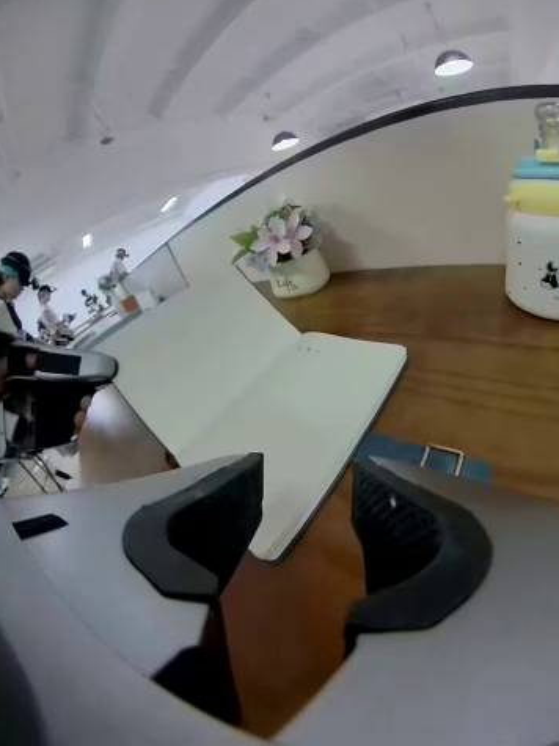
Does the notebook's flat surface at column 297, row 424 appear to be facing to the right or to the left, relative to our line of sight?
to the left
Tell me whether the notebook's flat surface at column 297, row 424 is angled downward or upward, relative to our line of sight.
upward
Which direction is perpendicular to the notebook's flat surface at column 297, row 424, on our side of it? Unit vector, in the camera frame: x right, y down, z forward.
(-0.38, -0.72, -0.57)
